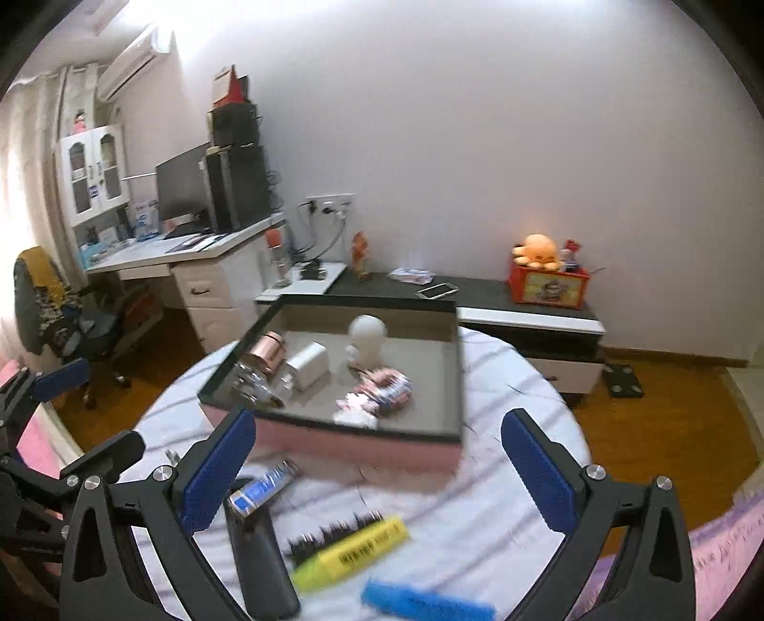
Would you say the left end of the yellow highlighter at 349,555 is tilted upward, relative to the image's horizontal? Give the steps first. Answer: Ends: left 292,582; right 404,524
Result: No
